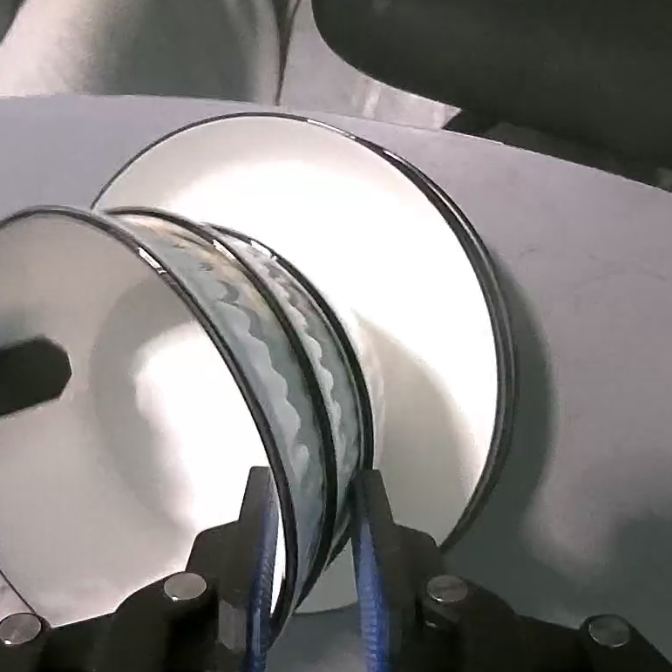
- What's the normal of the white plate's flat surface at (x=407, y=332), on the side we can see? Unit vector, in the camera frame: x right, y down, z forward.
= x=-0.34, y=0.03, z=-0.94
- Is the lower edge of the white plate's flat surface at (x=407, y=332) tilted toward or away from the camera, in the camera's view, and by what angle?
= 2 degrees away
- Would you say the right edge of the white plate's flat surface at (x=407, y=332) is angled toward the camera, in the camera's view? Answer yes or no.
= Yes
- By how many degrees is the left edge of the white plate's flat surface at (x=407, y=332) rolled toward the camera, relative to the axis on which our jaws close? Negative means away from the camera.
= -23
